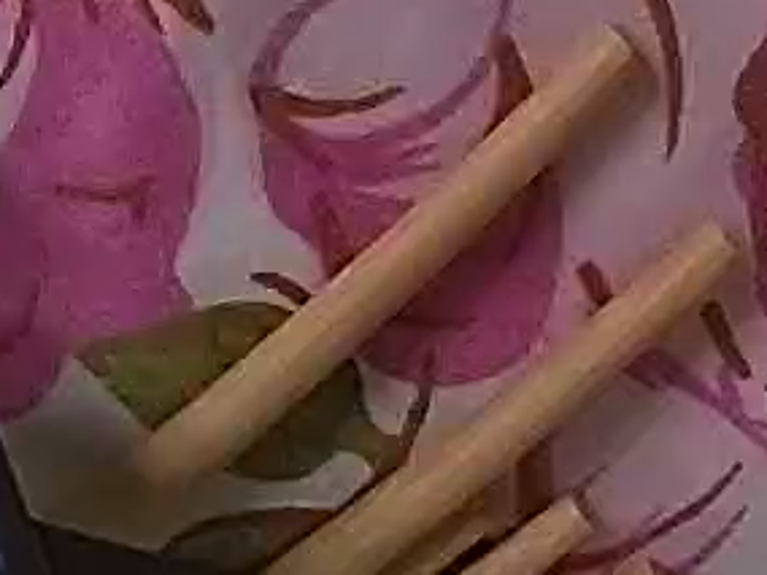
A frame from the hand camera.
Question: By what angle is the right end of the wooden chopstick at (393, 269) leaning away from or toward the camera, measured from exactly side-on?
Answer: 11° toward the camera

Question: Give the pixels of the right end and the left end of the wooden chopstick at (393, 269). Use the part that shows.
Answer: (627, 38) and (145, 486)

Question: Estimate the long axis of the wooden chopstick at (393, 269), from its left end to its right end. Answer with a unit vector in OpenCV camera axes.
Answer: x=0.73, y=-0.65, z=-0.20

